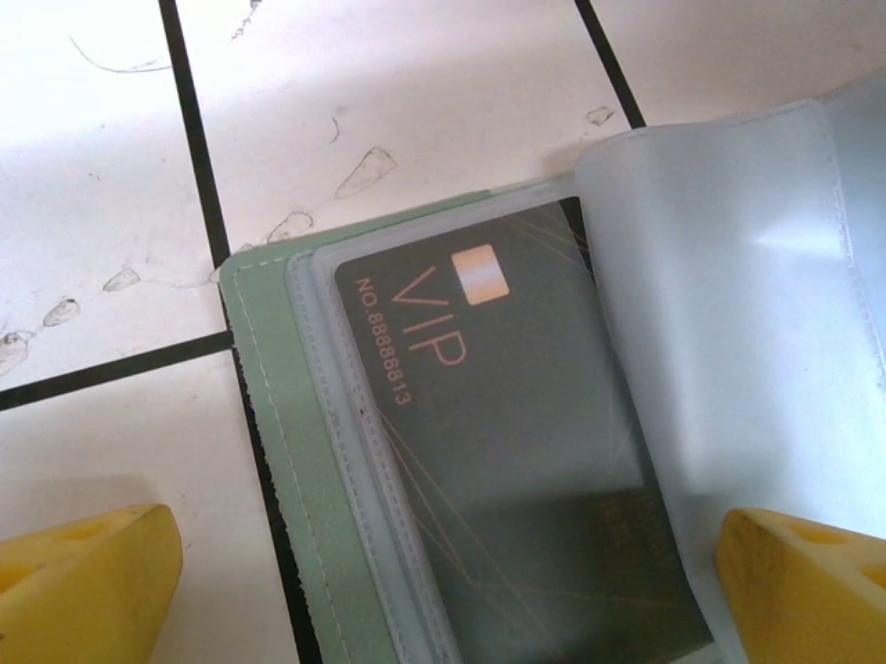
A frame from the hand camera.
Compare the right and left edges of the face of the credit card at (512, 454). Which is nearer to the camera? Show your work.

Normal (right, down, forward): x=0.10, y=-0.24, z=-0.96
Result: Left.

